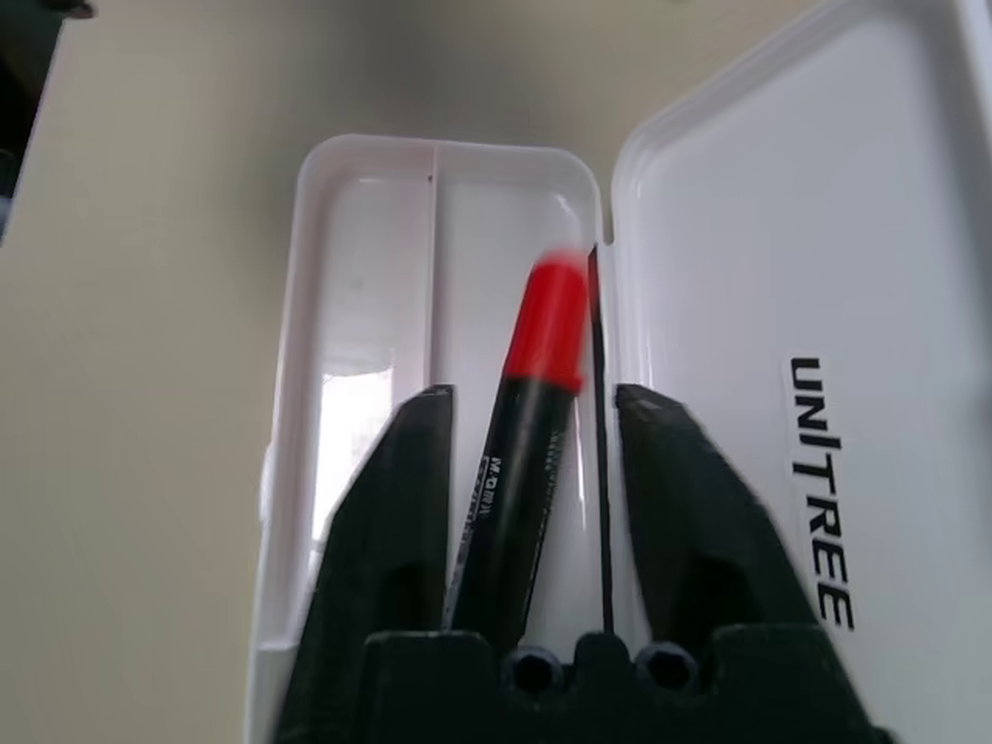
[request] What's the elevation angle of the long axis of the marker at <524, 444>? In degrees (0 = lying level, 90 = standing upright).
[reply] 8 degrees
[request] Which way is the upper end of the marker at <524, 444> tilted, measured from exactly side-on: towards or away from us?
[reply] Away
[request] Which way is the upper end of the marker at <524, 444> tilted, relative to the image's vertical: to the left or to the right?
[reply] Right
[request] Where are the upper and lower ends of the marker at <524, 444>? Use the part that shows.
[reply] <568, 250> and <478, 648>
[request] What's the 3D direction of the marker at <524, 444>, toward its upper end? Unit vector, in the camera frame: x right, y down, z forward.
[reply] [0.23, -0.88, 0.42]
